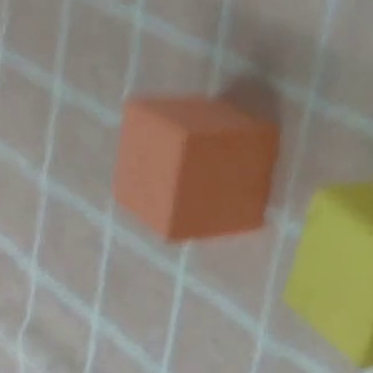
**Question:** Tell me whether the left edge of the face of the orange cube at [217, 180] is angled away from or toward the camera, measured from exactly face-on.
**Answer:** toward

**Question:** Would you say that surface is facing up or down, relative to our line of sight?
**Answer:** down

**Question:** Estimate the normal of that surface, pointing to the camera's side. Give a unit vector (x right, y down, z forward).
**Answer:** (0.52, 0.39, -0.76)

